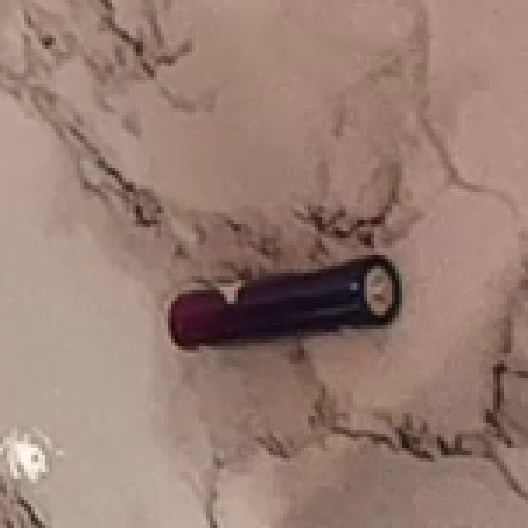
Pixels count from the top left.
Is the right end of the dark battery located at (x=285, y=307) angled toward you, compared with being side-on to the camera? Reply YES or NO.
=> YES
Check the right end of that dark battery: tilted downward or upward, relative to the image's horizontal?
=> Up.
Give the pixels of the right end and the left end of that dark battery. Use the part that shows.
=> (x=401, y=285) and (x=169, y=326)
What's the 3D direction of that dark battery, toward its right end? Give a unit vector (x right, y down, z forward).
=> [0.79, -0.14, -0.60]
